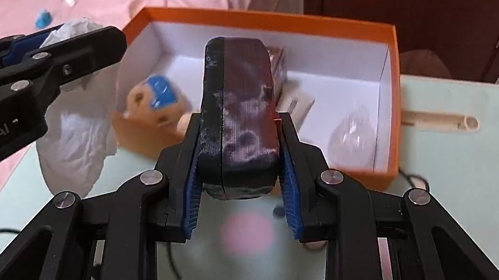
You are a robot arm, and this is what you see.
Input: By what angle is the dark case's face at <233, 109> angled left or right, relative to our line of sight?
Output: 3° left.
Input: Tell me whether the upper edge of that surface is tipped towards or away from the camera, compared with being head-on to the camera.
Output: Away from the camera.
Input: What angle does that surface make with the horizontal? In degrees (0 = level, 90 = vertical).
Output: 9°.
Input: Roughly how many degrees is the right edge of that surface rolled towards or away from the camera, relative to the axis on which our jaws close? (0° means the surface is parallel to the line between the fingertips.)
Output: 2° towards the camera.
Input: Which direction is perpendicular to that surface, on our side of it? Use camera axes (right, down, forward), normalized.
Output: x=0.00, y=-0.43, z=-0.90
